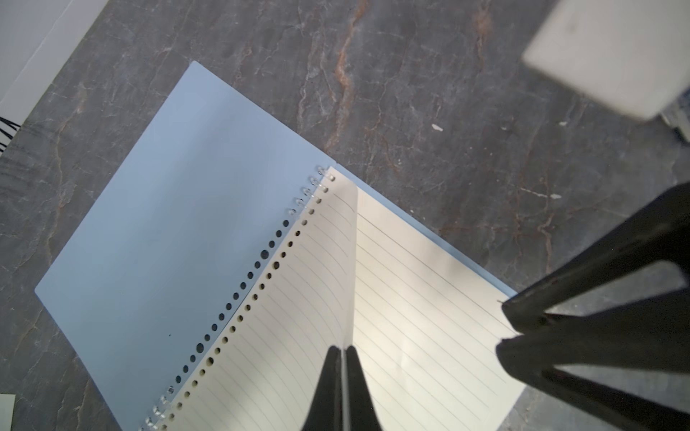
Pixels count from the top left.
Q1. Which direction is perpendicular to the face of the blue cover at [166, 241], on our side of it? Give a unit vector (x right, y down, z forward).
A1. (-0.18, -0.15, -0.97)

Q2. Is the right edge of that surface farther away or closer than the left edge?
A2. closer

